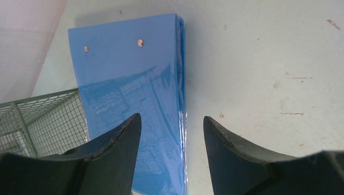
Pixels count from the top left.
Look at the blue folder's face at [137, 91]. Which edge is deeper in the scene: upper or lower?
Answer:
lower
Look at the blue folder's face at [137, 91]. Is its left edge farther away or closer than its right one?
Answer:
farther away
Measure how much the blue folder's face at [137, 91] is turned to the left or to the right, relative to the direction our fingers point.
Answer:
left by 31 deg
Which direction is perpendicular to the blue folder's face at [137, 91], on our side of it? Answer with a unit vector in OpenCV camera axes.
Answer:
x=-0.47, y=0.30, z=-0.83
